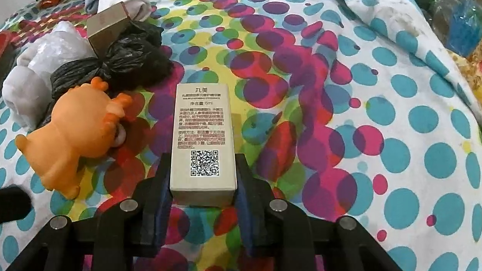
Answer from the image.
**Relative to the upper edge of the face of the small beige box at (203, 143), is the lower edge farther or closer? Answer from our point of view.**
closer

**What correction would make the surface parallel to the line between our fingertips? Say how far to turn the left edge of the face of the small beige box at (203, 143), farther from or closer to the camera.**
turn it 2 degrees closer to the camera

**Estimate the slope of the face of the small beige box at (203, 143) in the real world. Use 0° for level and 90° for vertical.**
9 degrees

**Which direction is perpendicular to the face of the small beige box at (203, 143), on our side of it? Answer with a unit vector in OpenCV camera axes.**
(0.09, -0.50, -0.86)

